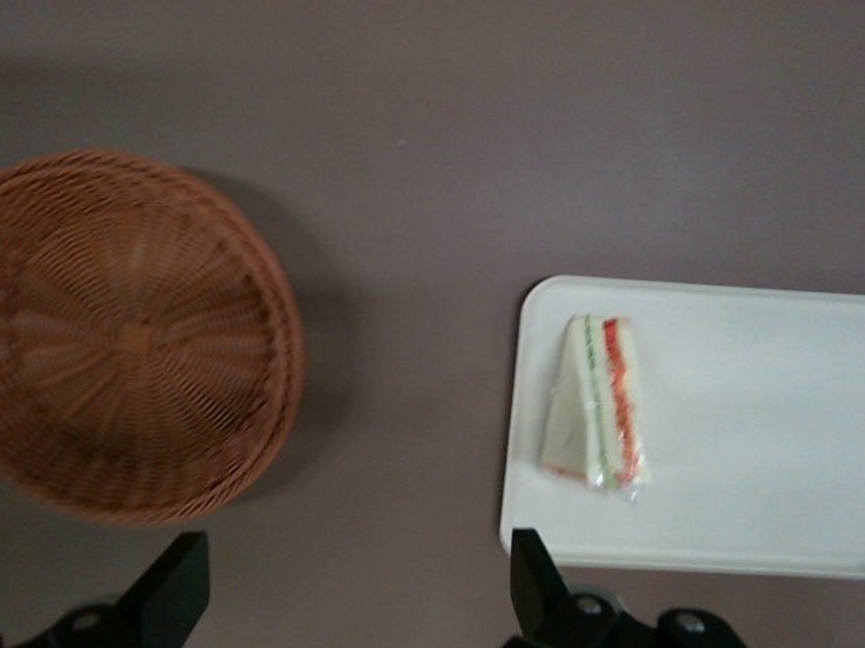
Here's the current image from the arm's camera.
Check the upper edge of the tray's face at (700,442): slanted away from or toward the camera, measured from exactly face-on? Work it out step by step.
Normal (right, down, forward): x=0.01, y=0.16, z=-0.99
Result: toward
